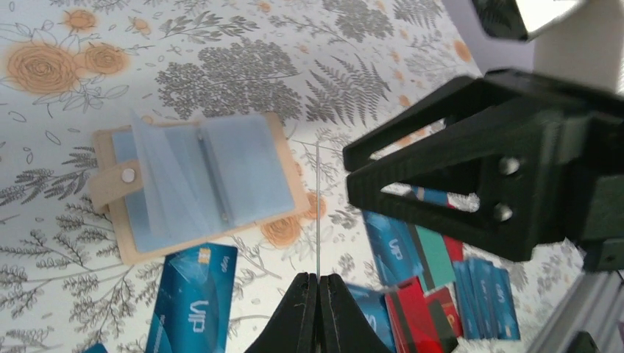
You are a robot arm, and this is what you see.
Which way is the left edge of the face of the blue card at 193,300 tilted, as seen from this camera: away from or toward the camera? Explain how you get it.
Normal (right, down, forward): (0.48, -0.33, -0.81)
Result: Toward
